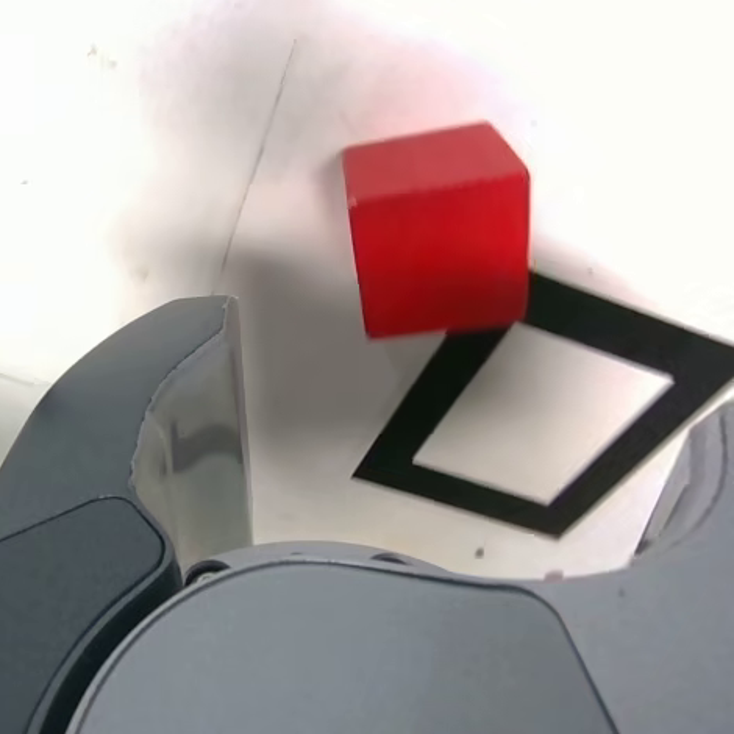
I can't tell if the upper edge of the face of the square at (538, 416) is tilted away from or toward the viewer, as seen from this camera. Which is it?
toward the viewer

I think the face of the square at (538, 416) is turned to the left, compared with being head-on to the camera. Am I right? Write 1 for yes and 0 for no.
0

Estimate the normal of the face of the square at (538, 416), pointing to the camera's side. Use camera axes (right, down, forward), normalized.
(0.08, 0.60, -0.79)

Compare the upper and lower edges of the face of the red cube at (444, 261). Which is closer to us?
the upper edge

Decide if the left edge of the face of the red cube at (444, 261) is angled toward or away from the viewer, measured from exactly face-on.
toward the viewer

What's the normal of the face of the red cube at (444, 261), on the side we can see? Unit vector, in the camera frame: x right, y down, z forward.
(0.09, 0.56, -0.83)

